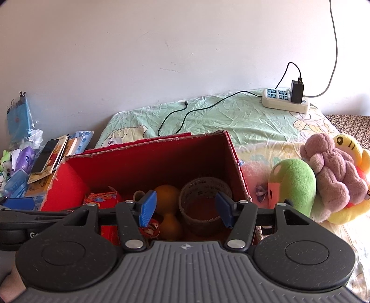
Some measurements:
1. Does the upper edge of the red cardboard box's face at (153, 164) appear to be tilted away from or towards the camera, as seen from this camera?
Towards the camera.
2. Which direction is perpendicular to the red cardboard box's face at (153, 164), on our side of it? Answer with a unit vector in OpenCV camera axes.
(0.07, 0.62, -0.78)
